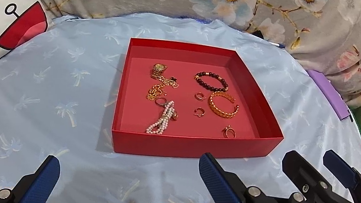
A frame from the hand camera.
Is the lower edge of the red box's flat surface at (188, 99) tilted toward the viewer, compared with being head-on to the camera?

Yes

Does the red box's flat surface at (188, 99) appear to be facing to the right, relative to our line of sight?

Yes

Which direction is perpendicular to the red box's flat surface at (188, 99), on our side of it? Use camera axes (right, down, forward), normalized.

[0.21, -0.70, -0.68]

